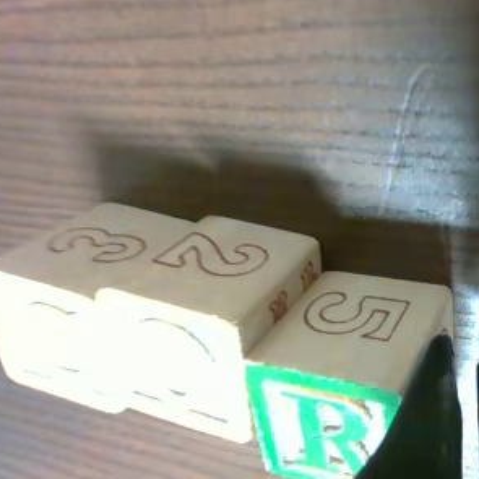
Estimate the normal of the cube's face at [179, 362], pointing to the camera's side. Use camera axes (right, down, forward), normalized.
[-0.56, 0.45, -0.69]
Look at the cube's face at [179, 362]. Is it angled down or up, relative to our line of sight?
down
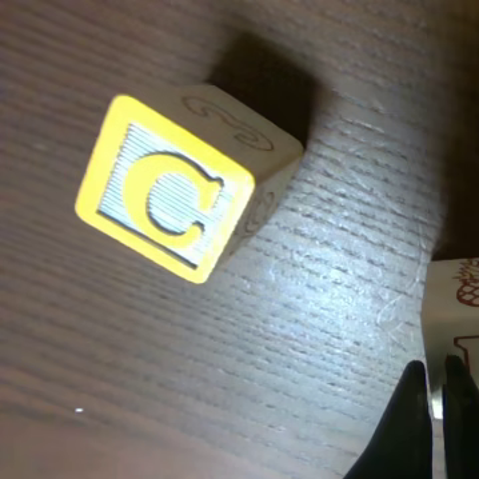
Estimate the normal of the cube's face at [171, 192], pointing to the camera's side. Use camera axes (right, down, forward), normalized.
[-0.41, 0.38, -0.83]
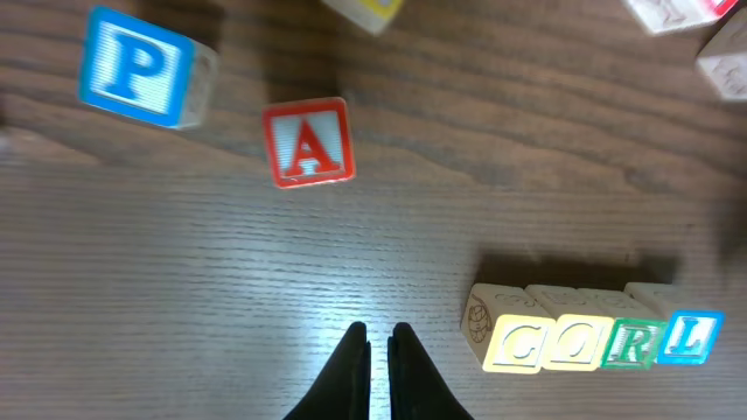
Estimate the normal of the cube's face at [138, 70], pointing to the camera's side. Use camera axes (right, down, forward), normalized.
[0.14, 0.27, -0.95]
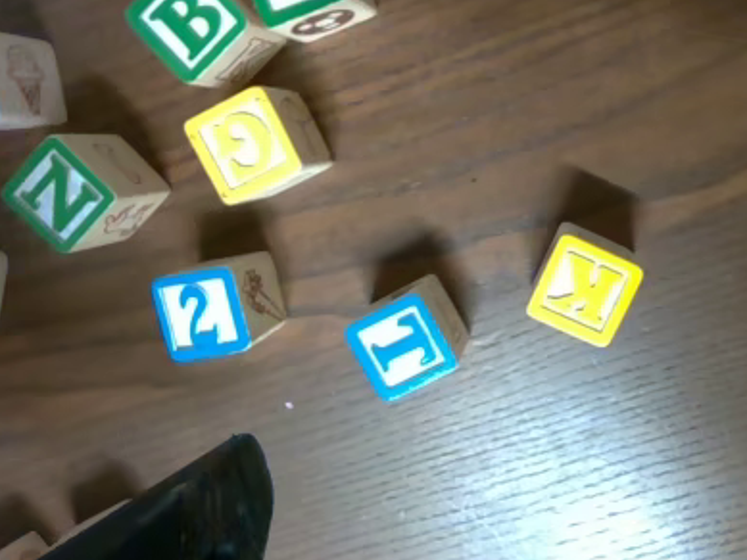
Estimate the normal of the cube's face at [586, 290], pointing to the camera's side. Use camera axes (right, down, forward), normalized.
[-0.29, 0.21, -0.93]
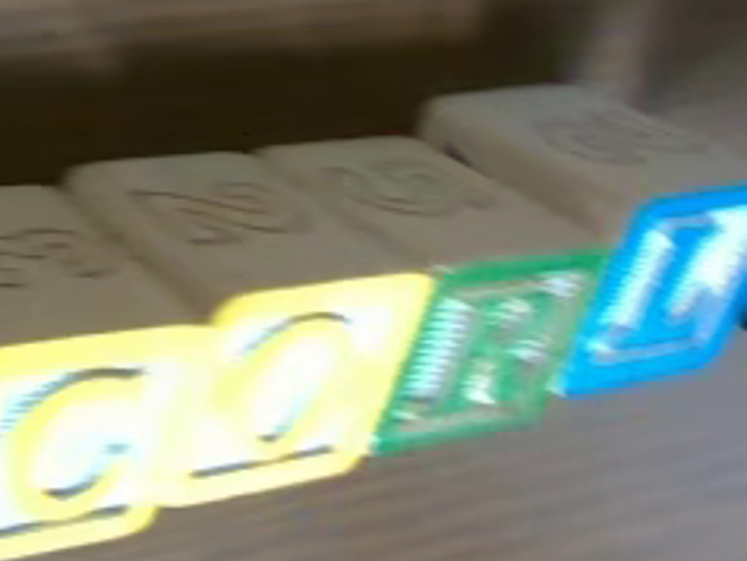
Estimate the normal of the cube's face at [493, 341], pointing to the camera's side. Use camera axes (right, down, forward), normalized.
[0.68, 0.51, -0.53]
